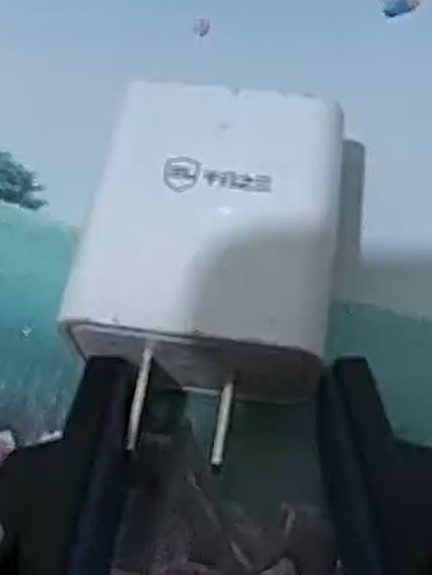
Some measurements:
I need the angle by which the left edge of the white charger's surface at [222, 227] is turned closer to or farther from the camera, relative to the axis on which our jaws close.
Farther by 3°.
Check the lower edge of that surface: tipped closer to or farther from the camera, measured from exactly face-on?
Closer.
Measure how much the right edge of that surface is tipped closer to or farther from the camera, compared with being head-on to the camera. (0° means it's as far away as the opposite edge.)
Closer by 4°.
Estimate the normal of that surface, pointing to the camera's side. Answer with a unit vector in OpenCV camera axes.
x=-0.07, y=-0.39, z=-0.92
